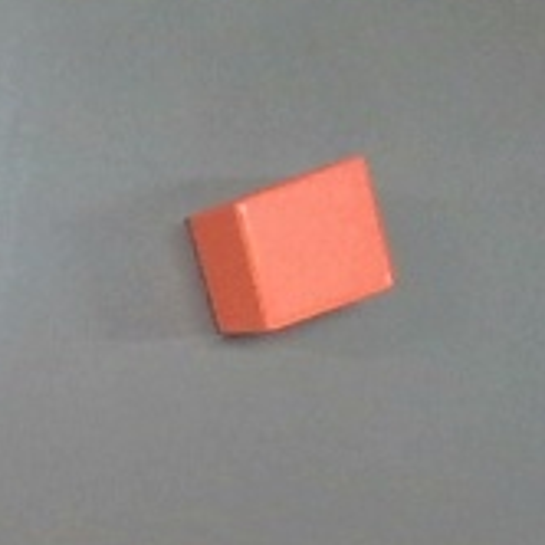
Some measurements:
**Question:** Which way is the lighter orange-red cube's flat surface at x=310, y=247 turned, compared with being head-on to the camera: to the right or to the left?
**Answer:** To the right.

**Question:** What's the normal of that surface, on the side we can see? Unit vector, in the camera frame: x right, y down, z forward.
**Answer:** x=0.39, y=-0.07, z=-0.92

